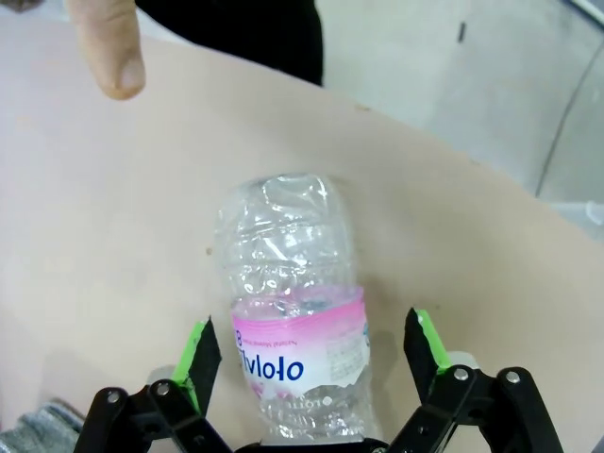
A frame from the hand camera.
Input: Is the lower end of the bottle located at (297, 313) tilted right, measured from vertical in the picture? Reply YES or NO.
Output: YES
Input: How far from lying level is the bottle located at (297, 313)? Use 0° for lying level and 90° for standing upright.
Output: 8°
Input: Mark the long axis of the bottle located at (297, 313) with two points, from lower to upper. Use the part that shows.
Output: (321, 449) and (274, 176)
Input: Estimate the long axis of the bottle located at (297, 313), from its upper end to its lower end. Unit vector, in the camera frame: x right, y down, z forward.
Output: x=0.17, y=0.98, z=-0.12
